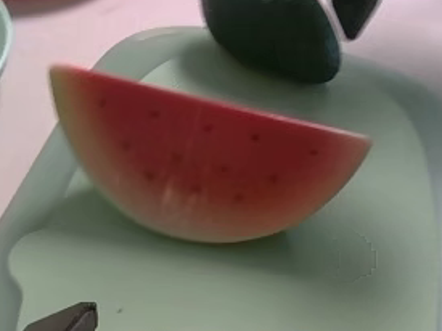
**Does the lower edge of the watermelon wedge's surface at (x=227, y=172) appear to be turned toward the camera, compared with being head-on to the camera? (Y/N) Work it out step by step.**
Normal (right, down, forward): (-0.11, 0.35, -0.93)
Result: N

